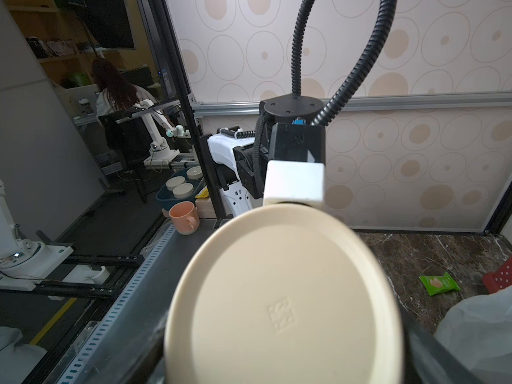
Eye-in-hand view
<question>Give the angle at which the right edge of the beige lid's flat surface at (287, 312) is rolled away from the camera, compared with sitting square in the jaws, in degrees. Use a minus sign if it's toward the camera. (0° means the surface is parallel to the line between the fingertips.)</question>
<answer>-4</answer>
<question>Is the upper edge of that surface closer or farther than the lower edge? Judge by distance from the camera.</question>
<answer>Farther</answer>
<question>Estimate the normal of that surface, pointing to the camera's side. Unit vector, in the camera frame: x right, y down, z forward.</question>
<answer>(-0.16, -0.58, -0.80)</answer>
